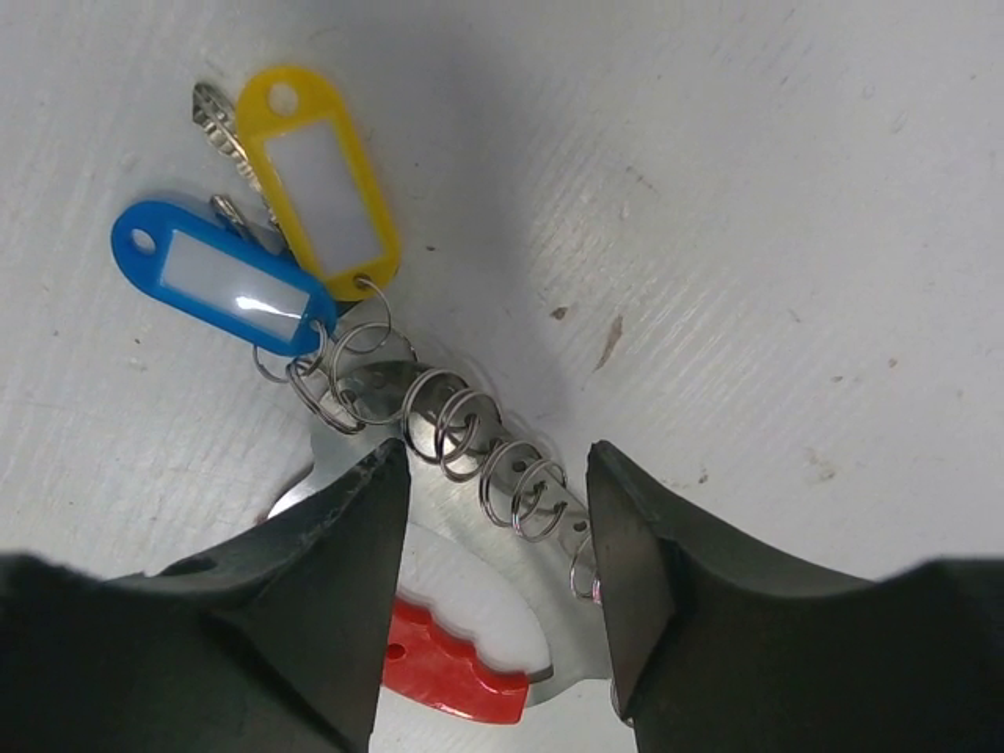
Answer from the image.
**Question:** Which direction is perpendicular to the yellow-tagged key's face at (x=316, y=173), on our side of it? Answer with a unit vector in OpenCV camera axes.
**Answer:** [0.16, 0.43, -0.89]

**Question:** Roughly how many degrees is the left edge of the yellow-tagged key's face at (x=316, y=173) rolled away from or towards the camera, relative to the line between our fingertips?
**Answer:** Towards by 9°

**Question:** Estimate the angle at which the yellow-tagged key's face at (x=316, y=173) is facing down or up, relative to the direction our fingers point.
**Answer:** Up by 24°

